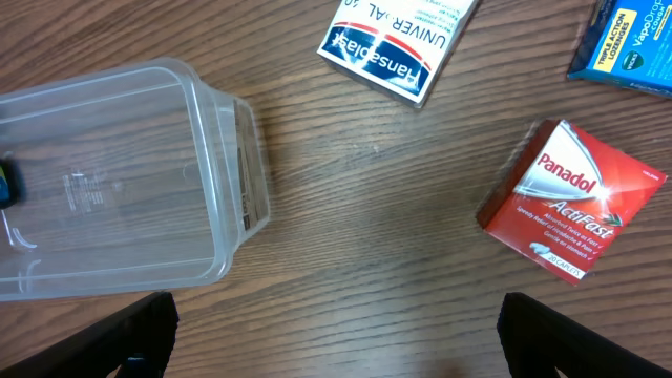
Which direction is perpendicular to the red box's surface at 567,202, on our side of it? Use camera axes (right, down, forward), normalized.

x=-0.22, y=0.13, z=-0.97

